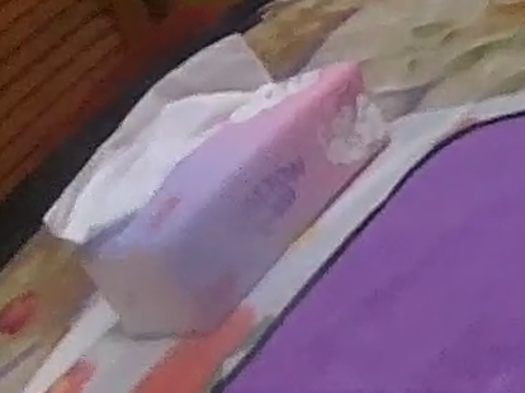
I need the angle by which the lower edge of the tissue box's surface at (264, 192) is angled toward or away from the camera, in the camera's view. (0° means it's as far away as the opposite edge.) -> toward the camera by 5°
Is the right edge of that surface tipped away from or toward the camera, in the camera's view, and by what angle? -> away from the camera by 38°
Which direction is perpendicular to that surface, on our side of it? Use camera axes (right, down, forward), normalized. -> [0.62, -0.06, -0.78]
